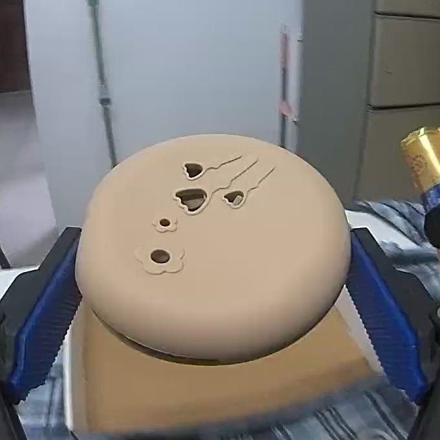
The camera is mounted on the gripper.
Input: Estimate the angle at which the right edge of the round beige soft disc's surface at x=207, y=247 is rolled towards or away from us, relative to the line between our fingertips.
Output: 0 degrees
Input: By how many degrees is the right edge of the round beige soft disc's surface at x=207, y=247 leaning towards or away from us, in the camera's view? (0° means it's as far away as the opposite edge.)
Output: 0 degrees
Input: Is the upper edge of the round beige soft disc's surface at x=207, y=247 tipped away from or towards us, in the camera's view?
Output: away
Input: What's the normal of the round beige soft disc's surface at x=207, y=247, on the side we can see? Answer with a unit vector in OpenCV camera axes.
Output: x=0.02, y=-0.65, z=-0.76
